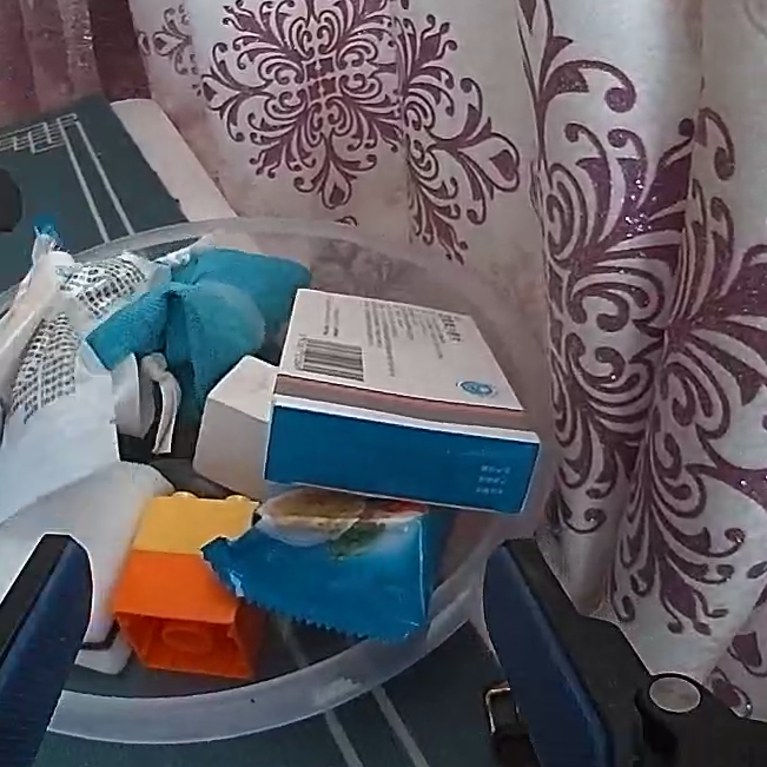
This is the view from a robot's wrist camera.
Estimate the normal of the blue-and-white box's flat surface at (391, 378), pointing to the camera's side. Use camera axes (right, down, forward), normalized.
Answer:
[0.19, -0.91, -0.37]
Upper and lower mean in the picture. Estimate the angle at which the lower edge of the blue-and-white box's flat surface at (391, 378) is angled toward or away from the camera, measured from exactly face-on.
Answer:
Toward by 68°.
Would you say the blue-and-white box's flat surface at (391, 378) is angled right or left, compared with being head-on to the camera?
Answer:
Right.
